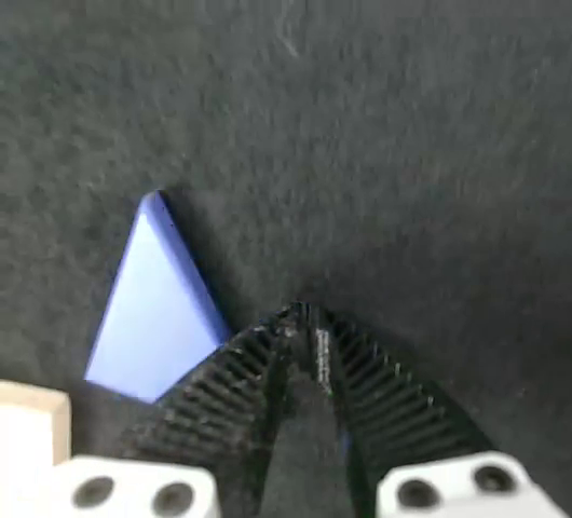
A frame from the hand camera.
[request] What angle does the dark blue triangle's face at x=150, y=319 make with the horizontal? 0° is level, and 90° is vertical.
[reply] 4 degrees
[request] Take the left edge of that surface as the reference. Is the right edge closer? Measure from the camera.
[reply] yes
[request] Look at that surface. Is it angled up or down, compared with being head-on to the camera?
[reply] down
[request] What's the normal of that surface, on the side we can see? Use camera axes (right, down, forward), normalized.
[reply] x=-0.16, y=0.35, z=-0.92
